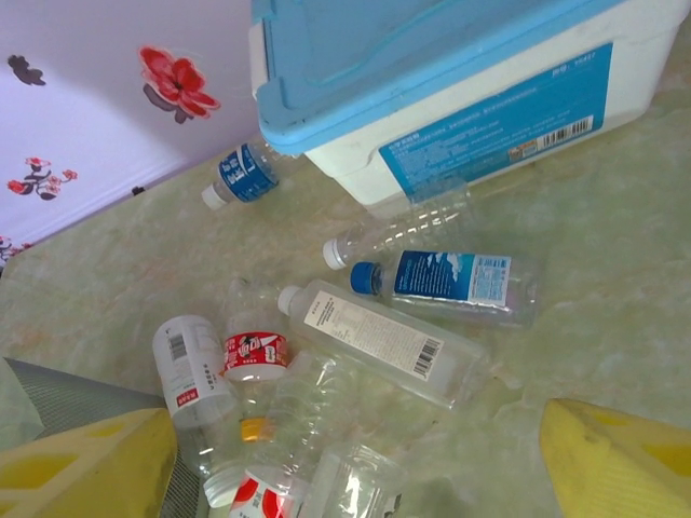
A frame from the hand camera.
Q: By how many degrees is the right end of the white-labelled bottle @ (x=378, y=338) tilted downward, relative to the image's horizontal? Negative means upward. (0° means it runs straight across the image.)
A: 26
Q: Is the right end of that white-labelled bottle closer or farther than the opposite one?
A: Closer.
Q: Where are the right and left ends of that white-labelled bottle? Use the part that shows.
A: (x=482, y=388) and (x=281, y=292)
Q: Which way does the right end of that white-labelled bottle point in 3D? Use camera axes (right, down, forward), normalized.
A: [0.77, 0.29, -0.56]
